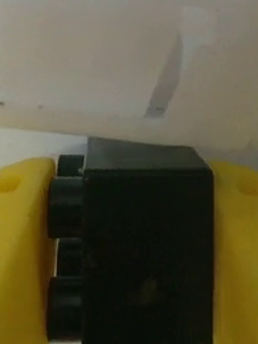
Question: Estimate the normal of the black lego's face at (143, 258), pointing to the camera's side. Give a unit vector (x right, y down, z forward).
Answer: [0.03, 0.30, -0.95]

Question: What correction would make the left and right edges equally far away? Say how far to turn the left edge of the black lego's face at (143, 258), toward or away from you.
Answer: turn it 4° away from me

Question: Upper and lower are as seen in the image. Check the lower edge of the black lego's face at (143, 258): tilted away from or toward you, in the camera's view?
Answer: away from me

